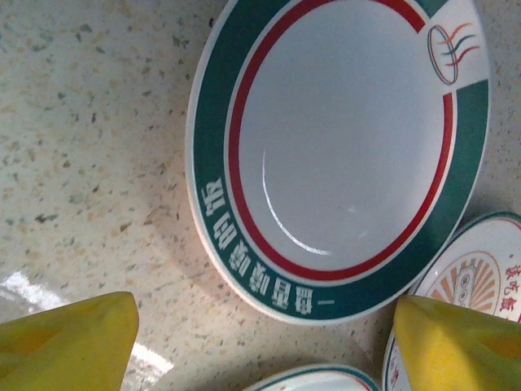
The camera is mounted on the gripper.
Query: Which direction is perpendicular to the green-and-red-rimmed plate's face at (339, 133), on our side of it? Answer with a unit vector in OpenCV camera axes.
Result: x=0.45, y=0.23, z=-0.86
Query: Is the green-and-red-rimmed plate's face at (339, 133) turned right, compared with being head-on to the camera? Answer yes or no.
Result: Yes
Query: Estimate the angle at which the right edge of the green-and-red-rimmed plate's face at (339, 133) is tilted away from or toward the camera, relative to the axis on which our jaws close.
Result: Away by 28°
